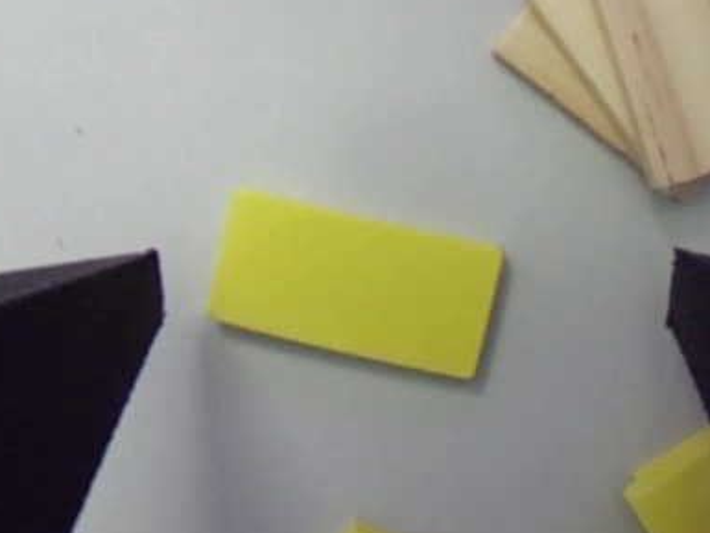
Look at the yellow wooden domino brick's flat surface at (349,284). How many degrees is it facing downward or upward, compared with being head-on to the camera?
Down by 7°

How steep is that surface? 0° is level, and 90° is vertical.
0°

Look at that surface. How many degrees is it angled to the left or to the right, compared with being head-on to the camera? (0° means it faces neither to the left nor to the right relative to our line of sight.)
Left by 3°

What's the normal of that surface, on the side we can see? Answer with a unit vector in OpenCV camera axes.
(-0.05, 0.10, -0.99)

